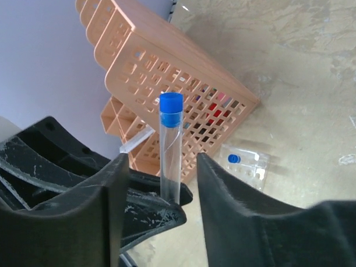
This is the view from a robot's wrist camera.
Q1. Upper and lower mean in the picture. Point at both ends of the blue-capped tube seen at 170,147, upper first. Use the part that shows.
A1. 171,92 and 169,203

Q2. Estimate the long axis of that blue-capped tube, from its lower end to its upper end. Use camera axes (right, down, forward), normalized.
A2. [0.03, -0.89, -0.46]

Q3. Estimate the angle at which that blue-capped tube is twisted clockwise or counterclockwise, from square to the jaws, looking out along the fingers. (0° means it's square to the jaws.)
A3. 0°.

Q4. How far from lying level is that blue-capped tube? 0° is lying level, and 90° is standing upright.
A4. 30°.

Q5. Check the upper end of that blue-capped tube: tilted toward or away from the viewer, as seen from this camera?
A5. Toward.

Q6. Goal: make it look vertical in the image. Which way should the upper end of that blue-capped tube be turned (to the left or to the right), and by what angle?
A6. Turn it left by 1°.

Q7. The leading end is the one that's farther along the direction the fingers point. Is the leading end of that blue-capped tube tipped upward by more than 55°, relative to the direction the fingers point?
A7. Yes.

